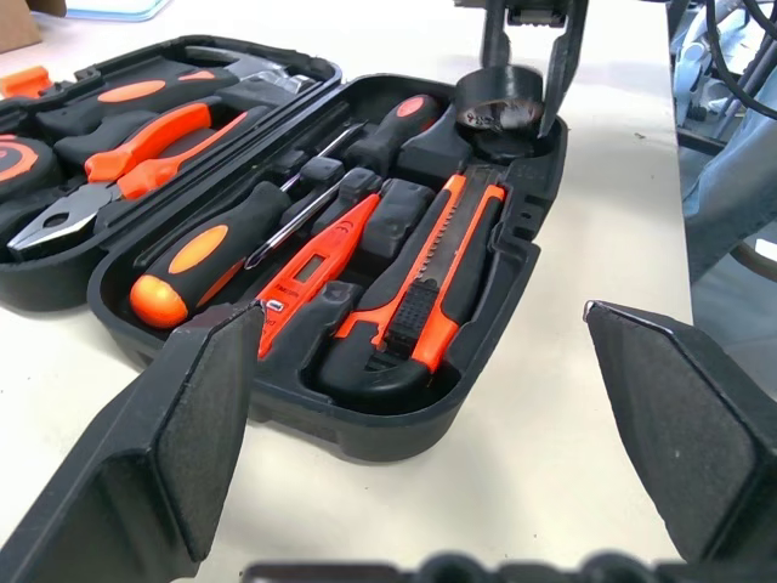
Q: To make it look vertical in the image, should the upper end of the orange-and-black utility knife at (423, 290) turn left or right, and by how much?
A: turn it left by 29 degrees
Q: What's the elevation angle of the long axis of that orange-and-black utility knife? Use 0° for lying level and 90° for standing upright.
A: 0 degrees
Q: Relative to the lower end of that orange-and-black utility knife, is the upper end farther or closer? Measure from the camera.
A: farther
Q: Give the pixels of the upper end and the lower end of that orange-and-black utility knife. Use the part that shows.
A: (491, 166) and (356, 411)
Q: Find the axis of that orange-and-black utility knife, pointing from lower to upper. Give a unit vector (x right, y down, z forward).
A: [0.40, -0.64, 0.66]
